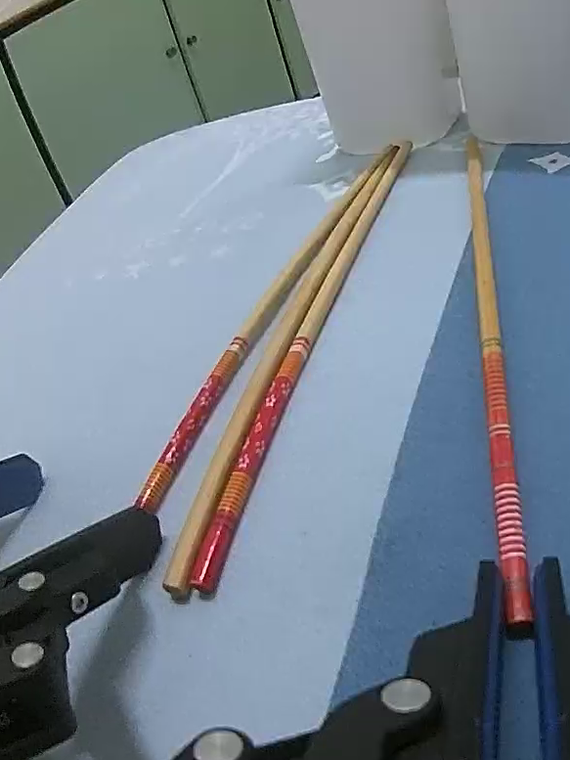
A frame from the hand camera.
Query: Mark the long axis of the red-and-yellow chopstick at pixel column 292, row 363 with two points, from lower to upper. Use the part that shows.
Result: column 199, row 592 and column 410, row 145
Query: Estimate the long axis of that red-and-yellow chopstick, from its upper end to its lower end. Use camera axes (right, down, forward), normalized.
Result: [-0.35, 0.73, -0.58]
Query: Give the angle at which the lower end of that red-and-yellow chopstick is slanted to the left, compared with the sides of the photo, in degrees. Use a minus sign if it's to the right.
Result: 25
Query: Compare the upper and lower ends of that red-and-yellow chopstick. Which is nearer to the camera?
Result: lower
